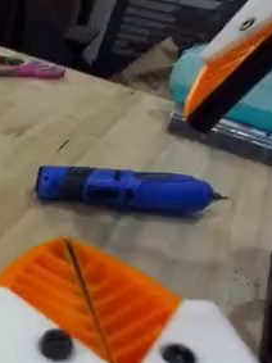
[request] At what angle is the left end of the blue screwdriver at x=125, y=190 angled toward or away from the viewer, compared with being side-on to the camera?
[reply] Toward by 21°
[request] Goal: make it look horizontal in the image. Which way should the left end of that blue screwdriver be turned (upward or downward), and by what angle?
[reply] Turn it down by 6°
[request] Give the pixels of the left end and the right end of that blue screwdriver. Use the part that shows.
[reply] x=36, y=180 and x=225, y=200
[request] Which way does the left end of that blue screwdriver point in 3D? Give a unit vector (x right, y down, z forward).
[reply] [-0.93, -0.13, -0.36]
